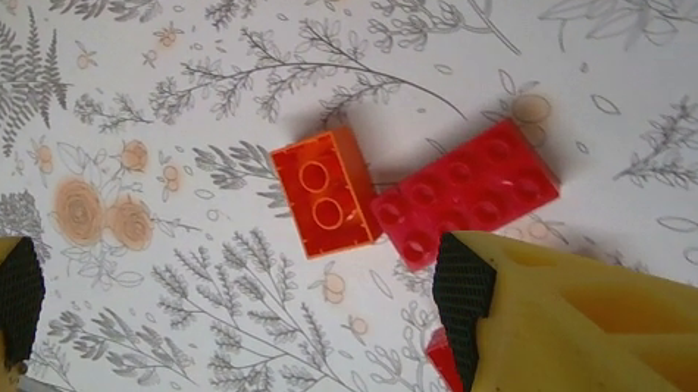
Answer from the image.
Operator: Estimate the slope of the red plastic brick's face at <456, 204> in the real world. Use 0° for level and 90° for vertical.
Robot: 2°
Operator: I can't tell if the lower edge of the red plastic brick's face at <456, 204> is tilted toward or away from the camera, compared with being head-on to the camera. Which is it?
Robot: away from the camera
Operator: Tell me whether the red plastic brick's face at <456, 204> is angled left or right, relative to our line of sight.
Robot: left
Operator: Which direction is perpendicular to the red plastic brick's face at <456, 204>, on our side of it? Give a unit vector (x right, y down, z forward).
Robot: (-0.36, 0.20, -0.91)
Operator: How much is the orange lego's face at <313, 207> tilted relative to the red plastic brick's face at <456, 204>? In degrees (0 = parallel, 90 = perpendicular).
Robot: 5°
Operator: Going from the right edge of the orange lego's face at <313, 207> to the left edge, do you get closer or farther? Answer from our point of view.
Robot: farther
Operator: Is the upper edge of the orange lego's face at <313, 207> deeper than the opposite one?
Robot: no
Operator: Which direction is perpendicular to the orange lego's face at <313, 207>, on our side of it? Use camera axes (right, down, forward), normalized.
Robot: (-0.28, 0.20, -0.94)
